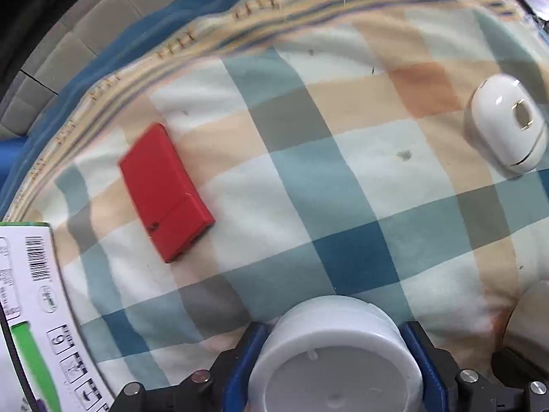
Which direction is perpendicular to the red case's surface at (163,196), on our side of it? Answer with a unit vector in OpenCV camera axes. (-0.18, -0.08, -0.98)
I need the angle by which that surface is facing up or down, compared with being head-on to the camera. up by 7°
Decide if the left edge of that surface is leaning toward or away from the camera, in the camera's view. away from the camera
